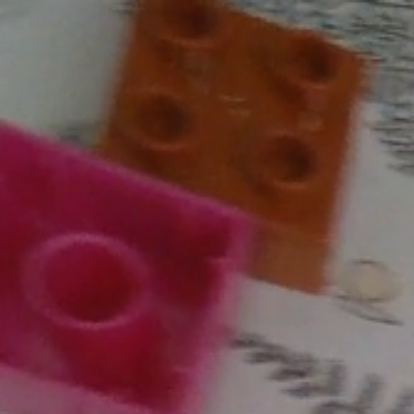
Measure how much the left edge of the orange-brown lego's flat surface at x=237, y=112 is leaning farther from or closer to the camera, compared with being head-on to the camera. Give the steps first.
Normal (right, down, forward): (0.01, -0.48, -0.88)
Result: Closer by 3 degrees
